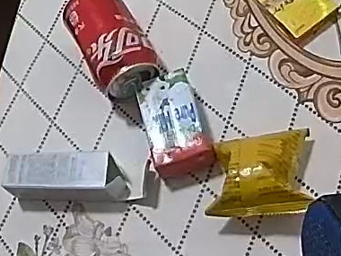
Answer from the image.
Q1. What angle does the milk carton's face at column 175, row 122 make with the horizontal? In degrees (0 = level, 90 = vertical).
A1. 3 degrees

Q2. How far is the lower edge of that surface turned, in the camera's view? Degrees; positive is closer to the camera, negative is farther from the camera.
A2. 23

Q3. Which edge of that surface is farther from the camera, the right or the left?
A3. the left edge

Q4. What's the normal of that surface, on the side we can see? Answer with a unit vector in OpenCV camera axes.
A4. x=-0.24, y=-0.37, z=-0.90

